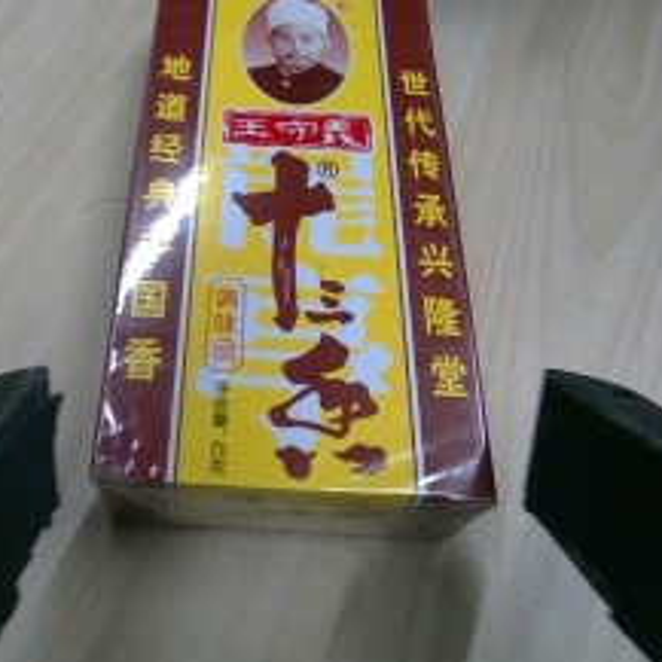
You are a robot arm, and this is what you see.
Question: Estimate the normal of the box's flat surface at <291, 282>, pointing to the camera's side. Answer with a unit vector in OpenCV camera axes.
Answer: [0.16, -0.48, -0.86]

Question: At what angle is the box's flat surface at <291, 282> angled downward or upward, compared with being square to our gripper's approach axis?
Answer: 43 degrees upward

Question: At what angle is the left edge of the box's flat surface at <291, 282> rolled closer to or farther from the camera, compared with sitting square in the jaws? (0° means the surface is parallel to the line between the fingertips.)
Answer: 2 degrees closer to the camera

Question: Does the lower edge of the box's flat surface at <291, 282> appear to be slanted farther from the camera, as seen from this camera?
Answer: nope

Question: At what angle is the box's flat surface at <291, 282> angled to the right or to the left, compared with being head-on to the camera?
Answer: 7 degrees to the right

